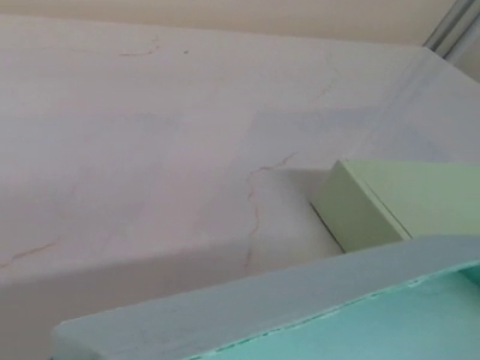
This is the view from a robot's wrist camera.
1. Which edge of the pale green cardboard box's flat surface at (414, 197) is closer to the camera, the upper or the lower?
The lower edge.
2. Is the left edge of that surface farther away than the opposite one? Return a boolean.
False
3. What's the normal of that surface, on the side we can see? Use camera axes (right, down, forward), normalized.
[0.39, -0.73, -0.56]
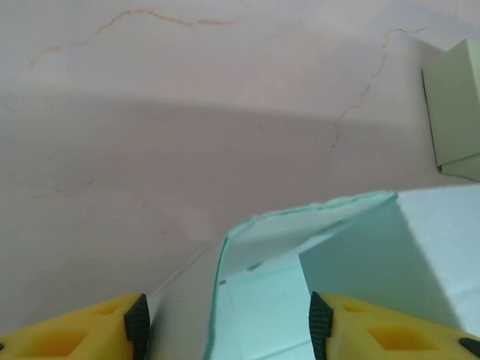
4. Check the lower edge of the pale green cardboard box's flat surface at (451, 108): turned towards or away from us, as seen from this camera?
Towards us.
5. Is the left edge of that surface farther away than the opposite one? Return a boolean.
True
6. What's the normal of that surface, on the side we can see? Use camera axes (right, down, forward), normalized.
[-0.92, -0.14, -0.36]
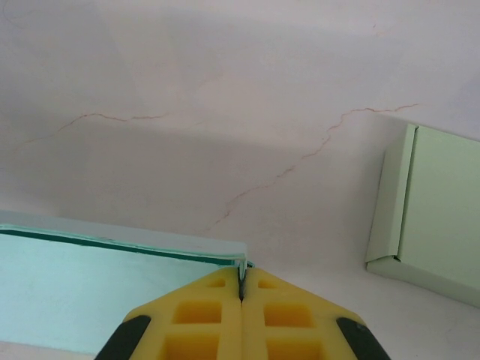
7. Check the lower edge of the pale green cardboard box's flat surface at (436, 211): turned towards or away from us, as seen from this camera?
Towards us.
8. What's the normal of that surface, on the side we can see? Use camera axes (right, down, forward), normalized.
[-0.02, -0.37, -0.93]
